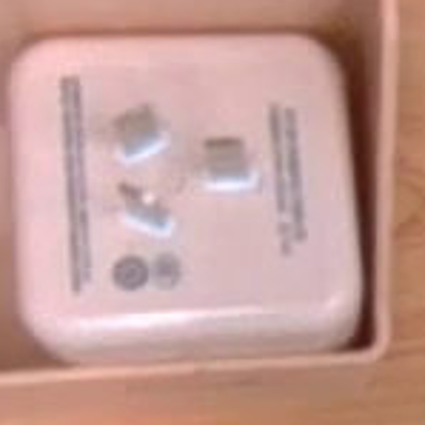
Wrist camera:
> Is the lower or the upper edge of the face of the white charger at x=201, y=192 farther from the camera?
upper
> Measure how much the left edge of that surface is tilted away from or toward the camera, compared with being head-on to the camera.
3° away
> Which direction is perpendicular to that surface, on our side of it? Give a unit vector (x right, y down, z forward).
(-0.04, -0.23, -0.97)
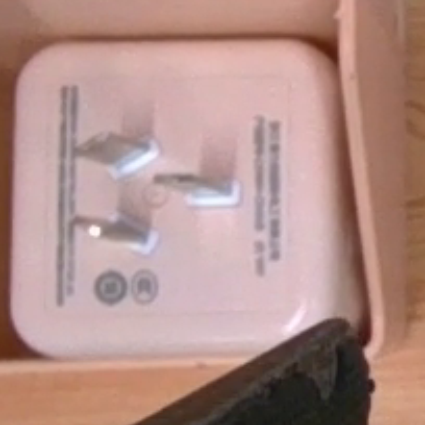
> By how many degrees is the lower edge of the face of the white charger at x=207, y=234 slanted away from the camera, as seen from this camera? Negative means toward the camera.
-2
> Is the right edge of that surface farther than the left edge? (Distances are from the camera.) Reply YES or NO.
NO
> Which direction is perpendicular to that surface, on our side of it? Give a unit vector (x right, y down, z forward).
(-0.27, -0.04, -0.96)
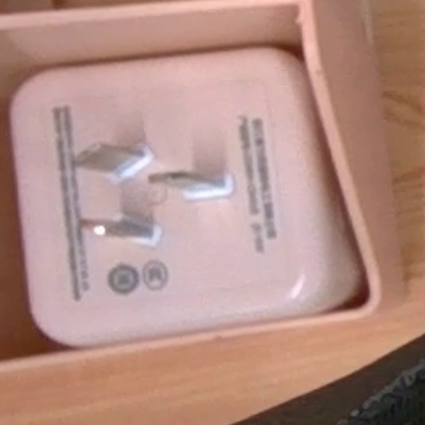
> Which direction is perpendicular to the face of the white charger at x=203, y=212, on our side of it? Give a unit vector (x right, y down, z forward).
(-0.31, -0.02, -0.95)
